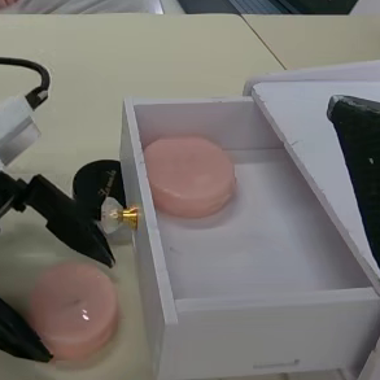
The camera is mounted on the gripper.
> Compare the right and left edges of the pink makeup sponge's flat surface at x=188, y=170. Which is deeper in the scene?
Right.
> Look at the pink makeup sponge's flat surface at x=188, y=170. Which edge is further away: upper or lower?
Upper.
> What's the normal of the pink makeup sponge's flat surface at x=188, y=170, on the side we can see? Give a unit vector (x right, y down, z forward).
x=0.18, y=-0.67, z=-0.72
